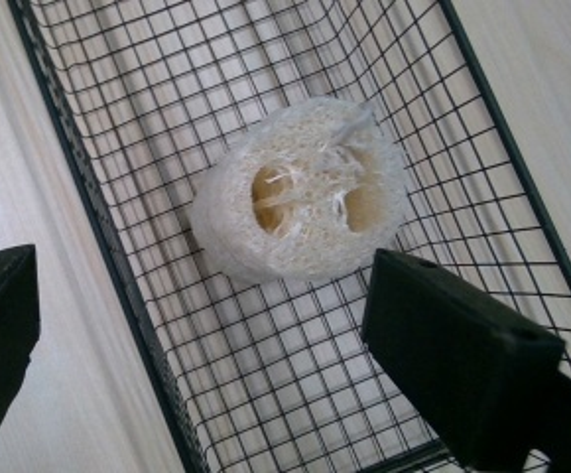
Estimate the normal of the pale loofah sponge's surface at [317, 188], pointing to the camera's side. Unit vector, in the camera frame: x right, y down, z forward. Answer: [0.28, 0.14, -0.95]
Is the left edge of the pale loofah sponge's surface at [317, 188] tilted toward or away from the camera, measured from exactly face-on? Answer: toward the camera
